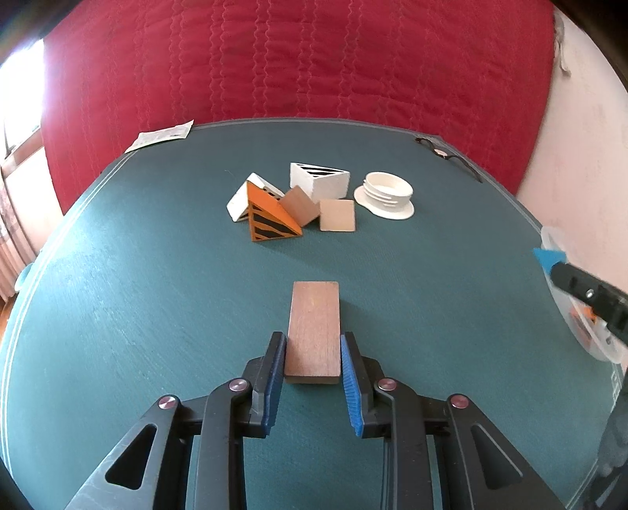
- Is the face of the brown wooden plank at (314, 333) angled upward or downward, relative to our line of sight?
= up
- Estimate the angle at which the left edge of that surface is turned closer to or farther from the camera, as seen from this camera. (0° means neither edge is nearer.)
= 0 deg
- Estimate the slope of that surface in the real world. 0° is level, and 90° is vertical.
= 8 deg
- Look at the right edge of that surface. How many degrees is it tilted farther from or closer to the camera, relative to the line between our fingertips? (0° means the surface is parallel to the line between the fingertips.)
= 1 deg closer
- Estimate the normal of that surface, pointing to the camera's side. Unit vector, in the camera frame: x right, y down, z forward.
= (-0.01, -0.79, -0.62)
